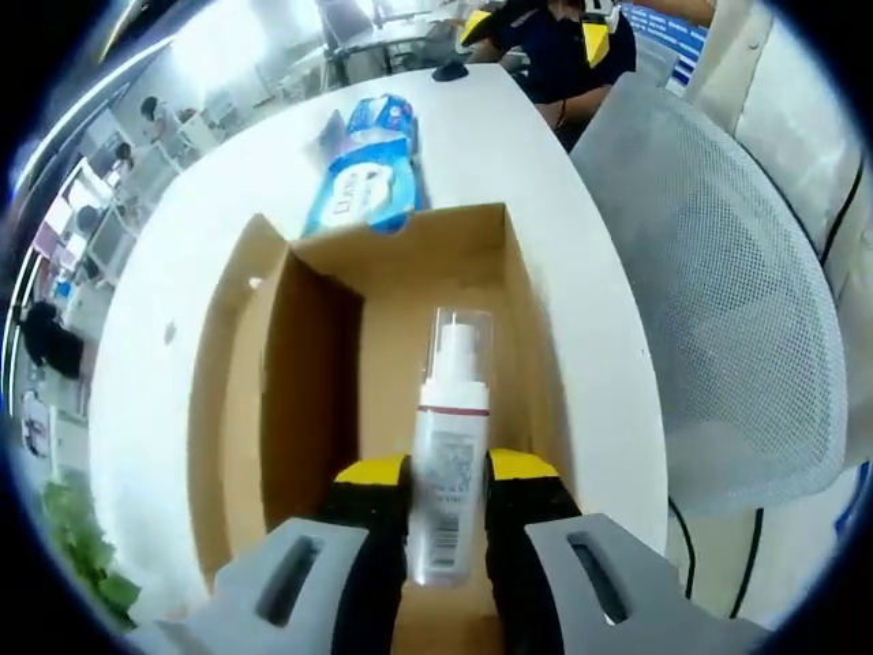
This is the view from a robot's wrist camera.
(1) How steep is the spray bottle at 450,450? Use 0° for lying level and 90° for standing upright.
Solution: 1°
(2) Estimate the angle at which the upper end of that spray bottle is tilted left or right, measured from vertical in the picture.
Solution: 5° right
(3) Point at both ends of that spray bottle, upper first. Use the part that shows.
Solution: 462,310 and 436,587
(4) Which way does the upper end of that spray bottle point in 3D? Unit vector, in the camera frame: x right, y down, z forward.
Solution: (0.11, -0.91, 0.40)
